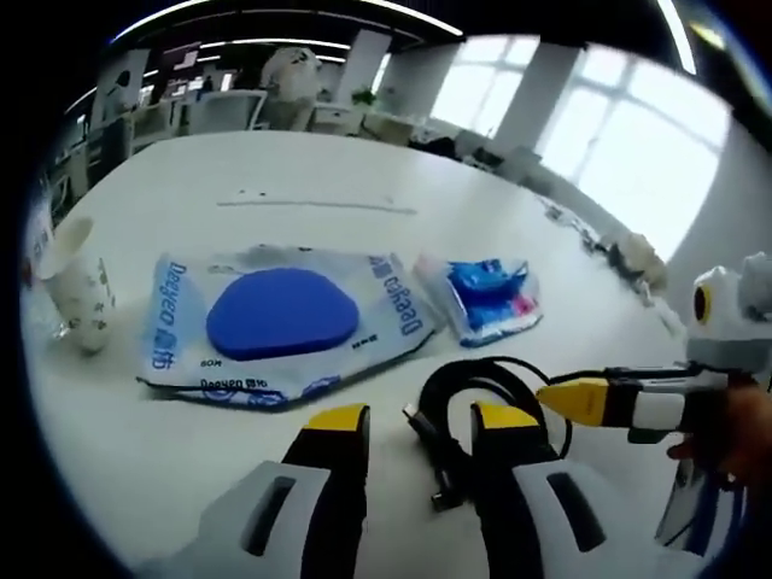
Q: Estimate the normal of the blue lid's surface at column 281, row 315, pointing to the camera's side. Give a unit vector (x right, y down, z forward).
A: [0.27, -0.70, -0.66]
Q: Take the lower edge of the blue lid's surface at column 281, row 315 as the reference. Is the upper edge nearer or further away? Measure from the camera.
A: further away
